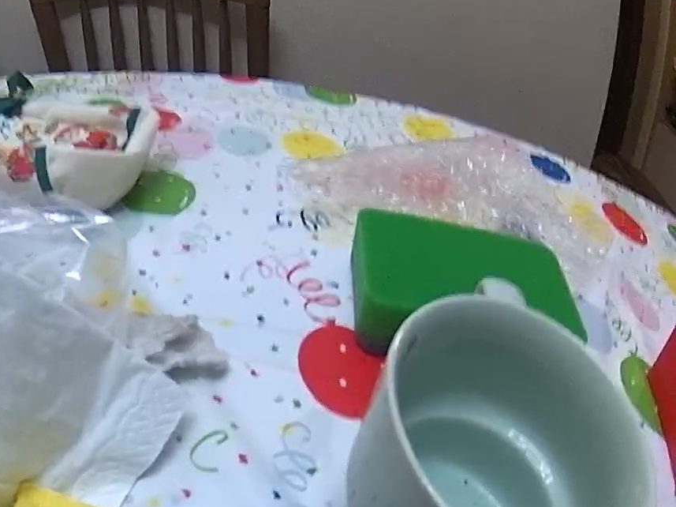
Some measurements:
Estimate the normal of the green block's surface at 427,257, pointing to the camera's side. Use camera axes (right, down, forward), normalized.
[0.14, -0.77, -0.62]
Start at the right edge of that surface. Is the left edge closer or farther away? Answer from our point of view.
closer
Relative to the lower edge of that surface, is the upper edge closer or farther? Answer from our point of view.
farther
